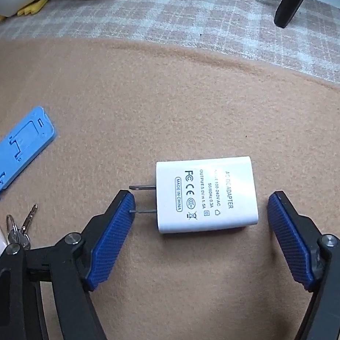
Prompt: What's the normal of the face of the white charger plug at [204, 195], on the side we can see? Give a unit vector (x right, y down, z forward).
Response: (-0.13, -0.26, -0.96)

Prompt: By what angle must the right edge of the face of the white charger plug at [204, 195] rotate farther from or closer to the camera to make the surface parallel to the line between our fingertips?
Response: turn it farther from the camera by 1 degree

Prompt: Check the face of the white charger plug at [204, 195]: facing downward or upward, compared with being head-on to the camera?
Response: upward

